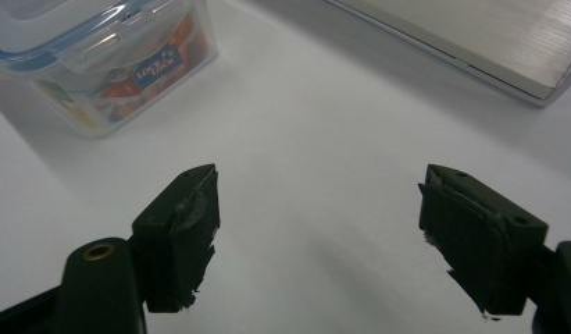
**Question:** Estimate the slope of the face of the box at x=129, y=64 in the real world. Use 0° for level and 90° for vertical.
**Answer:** 89°

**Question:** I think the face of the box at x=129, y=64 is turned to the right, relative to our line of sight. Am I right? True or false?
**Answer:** true

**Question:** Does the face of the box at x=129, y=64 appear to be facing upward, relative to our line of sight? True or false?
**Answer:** false

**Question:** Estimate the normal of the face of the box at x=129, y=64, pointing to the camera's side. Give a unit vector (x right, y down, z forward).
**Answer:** [0.73, 0.56, -0.39]

